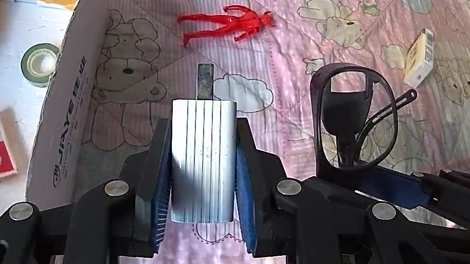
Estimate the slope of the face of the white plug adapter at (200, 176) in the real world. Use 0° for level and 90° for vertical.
27°

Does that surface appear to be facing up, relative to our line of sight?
No

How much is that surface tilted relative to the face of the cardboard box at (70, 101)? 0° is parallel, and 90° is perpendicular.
82°

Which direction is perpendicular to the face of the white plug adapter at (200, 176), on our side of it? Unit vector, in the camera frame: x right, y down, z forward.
(0.09, 0.14, -0.99)

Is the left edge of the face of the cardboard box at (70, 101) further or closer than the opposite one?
Closer

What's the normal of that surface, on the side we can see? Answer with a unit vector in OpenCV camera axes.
(0.97, 0.09, 0.25)

